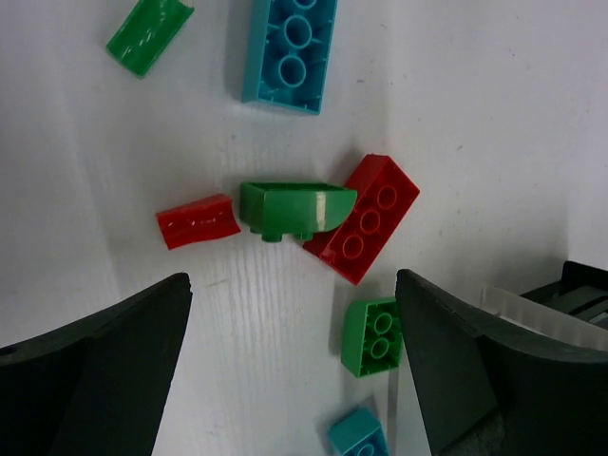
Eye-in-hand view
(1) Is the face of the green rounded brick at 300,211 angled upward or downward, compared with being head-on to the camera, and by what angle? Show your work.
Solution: Normal (right, down, forward): [0.45, 0.20, -0.87]
Result: down by 11°
